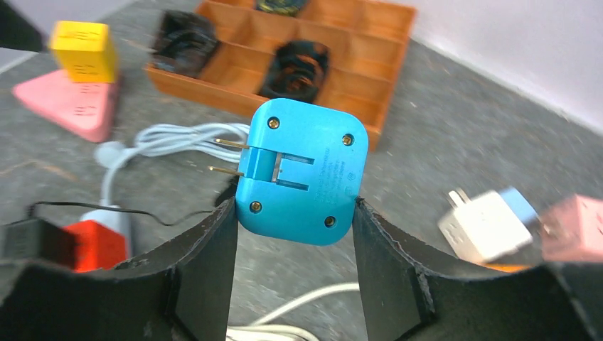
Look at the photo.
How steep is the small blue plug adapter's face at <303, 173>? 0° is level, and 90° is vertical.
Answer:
29 degrees.
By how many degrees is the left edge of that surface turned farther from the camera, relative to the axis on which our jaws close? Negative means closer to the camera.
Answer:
-5
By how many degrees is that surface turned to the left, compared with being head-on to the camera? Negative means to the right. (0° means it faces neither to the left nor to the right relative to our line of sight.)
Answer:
-6
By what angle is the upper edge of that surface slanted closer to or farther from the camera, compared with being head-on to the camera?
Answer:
0 degrees.
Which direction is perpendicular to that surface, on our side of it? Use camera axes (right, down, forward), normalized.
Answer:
[0.10, -0.01, -1.00]
